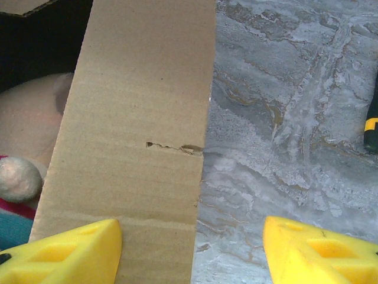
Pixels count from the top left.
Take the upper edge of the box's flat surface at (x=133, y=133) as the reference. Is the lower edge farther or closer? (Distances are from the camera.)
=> closer
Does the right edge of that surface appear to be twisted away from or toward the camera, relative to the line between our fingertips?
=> away
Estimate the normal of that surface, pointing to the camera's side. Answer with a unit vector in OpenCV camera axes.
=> [0.15, -0.22, -0.96]
